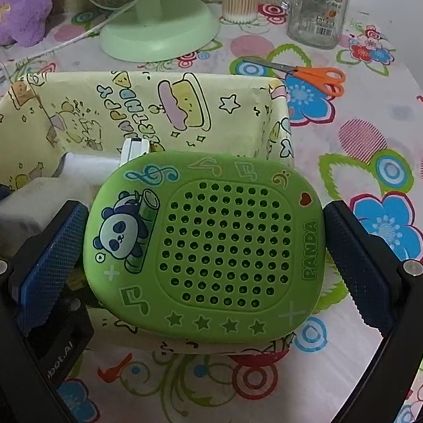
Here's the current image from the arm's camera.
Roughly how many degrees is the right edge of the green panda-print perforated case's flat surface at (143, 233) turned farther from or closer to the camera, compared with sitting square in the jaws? 0 degrees
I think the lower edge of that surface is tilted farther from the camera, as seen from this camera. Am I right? No
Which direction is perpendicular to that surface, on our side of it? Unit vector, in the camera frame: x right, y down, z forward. x=0.02, y=-0.30, z=-0.95
